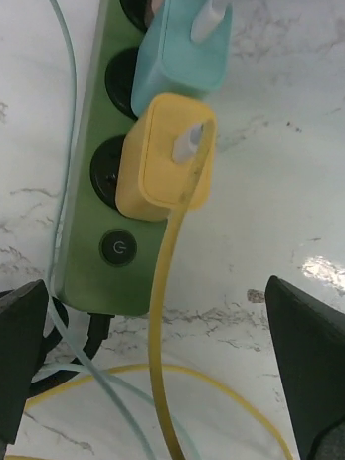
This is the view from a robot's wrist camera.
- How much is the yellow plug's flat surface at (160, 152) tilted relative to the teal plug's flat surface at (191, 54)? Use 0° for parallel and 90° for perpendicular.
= 2 deg
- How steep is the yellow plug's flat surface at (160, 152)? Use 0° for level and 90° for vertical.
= 24 deg
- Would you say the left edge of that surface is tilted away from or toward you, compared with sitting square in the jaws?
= toward
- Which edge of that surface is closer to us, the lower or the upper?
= lower
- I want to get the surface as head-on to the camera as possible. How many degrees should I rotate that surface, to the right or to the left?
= turn it left by 15 deg
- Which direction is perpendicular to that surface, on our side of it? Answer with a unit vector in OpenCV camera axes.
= x=0.28, y=-0.07, z=-0.96
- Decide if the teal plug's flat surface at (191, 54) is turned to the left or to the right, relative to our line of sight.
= right
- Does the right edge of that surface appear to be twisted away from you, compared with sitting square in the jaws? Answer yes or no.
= yes
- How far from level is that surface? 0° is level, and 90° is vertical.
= 22 deg
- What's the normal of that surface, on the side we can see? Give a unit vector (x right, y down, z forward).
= x=0.25, y=-0.06, z=-0.97
